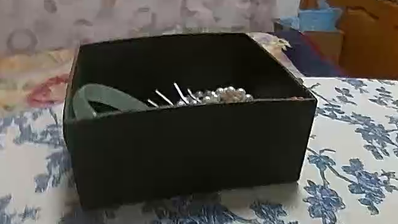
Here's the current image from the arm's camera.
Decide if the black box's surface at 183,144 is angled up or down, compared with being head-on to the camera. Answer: Down
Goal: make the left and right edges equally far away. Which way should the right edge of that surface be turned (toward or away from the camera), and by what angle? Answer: Turn it 13° toward the camera
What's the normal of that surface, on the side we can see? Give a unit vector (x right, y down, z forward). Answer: x=0.21, y=0.48, z=-0.85
